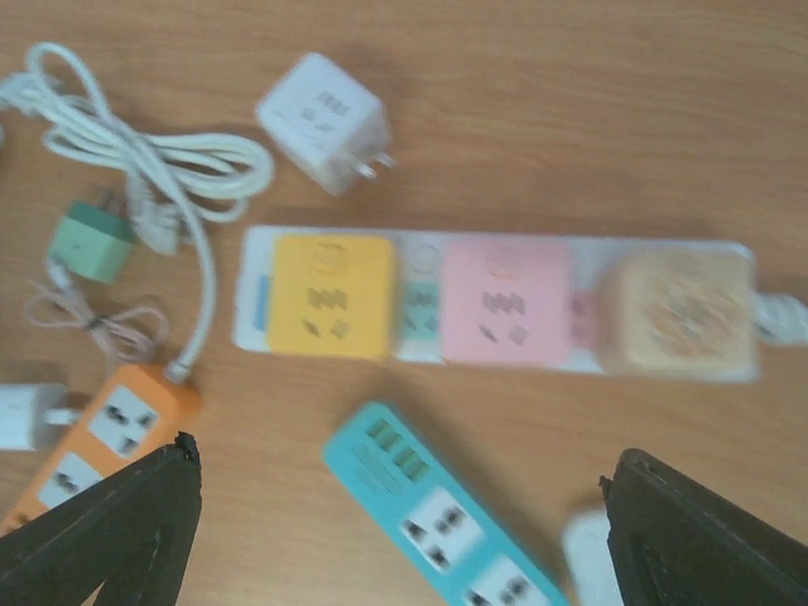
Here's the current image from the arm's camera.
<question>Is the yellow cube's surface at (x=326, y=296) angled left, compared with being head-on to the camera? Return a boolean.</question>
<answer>True</answer>
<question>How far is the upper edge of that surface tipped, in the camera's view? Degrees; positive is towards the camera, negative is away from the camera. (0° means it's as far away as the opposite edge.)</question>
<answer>-7</answer>
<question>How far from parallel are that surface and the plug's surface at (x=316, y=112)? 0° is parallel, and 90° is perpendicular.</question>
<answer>3 degrees</answer>
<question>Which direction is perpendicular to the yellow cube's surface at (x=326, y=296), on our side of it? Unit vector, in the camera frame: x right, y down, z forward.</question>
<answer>(-0.10, -0.11, -0.99)</answer>
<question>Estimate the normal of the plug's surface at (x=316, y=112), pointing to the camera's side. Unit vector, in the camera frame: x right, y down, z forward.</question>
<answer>(-0.09, -0.15, -0.98)</answer>
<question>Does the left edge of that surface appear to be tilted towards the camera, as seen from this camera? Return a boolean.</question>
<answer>False</answer>
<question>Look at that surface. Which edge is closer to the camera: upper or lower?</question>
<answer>Lower</answer>
